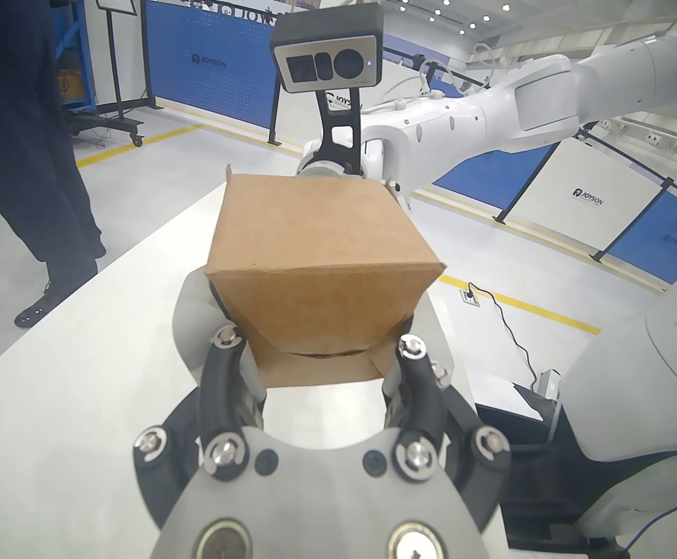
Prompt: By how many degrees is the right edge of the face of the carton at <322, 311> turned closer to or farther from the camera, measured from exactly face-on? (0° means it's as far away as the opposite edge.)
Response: 9° farther from the camera

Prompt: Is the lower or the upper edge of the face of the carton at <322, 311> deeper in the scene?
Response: the lower edge

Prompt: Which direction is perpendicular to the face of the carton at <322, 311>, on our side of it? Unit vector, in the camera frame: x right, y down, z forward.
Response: (0.15, 0.67, -0.73)

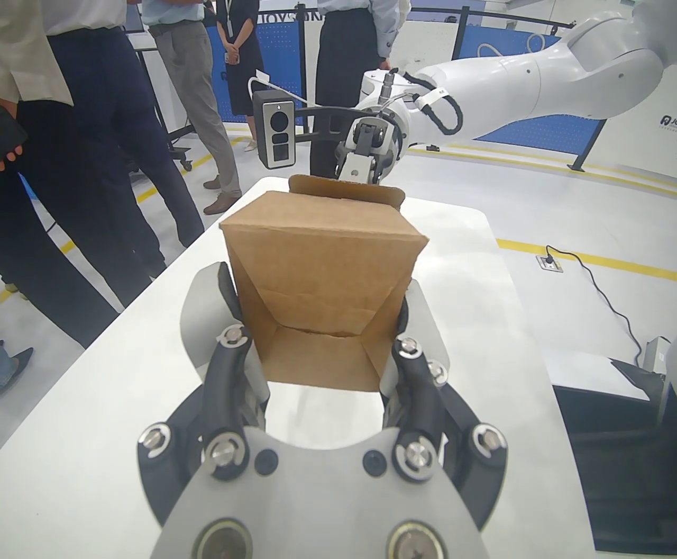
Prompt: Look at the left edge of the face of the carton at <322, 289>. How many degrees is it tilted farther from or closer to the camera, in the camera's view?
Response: 3° farther from the camera

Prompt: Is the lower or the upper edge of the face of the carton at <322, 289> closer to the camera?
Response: the upper edge

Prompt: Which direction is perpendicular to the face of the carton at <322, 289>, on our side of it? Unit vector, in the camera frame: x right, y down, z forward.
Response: (0.00, 0.57, -0.82)

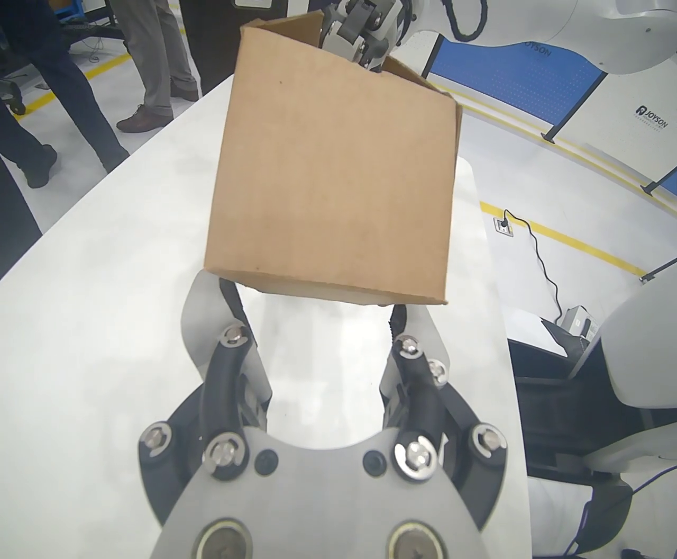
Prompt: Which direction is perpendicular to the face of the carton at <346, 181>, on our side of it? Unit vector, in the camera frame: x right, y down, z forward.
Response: (0.21, -0.10, -0.97)

